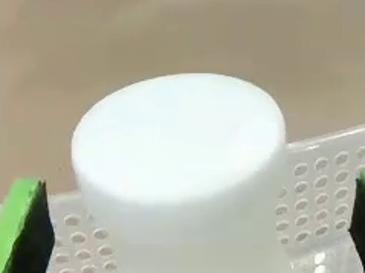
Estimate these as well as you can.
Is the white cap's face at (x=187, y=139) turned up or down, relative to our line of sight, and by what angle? Up by 51°
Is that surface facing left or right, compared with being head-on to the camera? Left
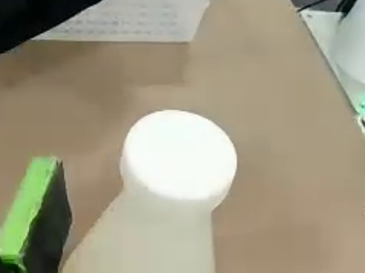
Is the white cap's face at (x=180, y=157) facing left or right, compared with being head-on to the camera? Right
